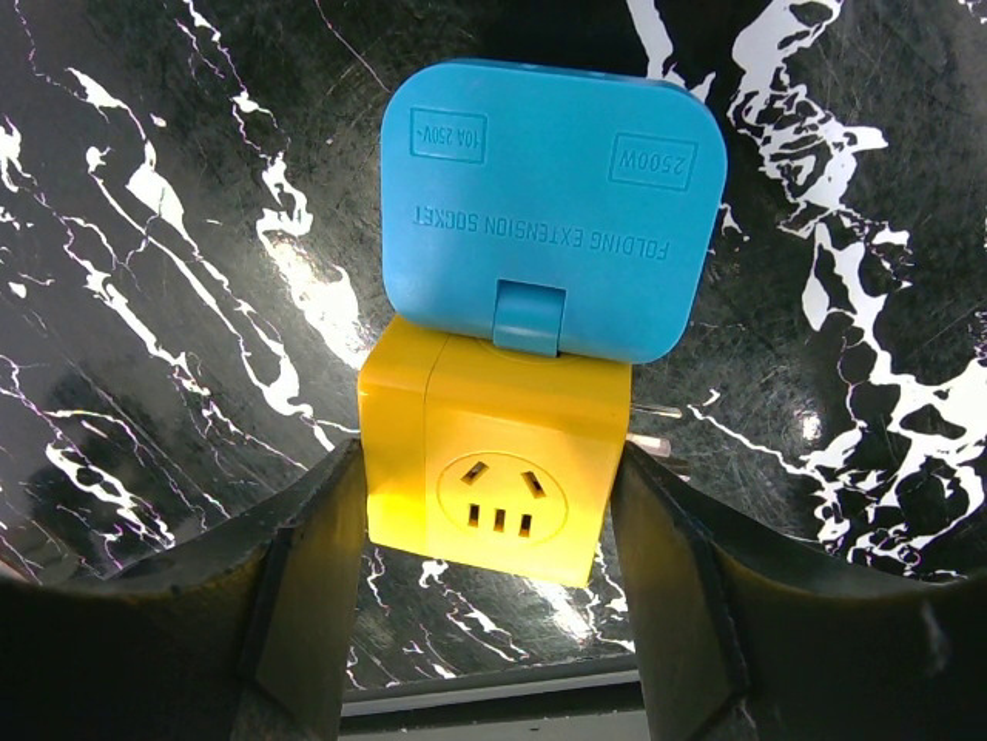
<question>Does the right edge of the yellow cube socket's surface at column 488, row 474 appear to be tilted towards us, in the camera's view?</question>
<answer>yes</answer>
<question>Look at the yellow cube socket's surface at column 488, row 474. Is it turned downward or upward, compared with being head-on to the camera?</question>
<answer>down</answer>
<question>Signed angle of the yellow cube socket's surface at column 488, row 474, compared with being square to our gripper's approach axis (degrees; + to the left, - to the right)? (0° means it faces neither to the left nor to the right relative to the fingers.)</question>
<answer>11</answer>
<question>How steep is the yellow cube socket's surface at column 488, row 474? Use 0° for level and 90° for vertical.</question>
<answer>2°</answer>
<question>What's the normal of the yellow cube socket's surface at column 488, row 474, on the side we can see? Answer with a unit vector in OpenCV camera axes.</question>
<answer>[-0.19, 0.53, -0.83]</answer>
